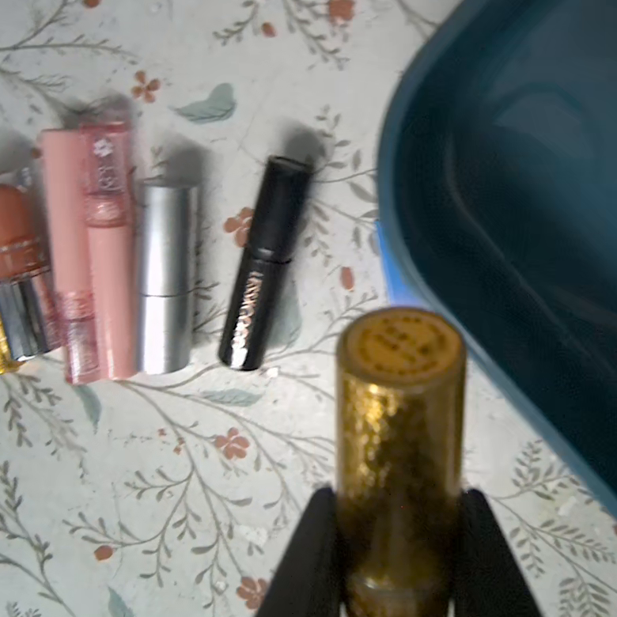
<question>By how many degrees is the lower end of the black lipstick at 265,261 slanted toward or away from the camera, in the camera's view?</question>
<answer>19° away.</answer>
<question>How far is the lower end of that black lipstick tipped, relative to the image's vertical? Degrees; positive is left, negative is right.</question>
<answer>15</answer>
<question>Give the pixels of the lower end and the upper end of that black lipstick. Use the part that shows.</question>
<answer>235,368 and 293,159</answer>
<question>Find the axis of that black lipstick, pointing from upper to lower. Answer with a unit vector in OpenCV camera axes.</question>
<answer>[-0.27, 0.89, 0.37]</answer>
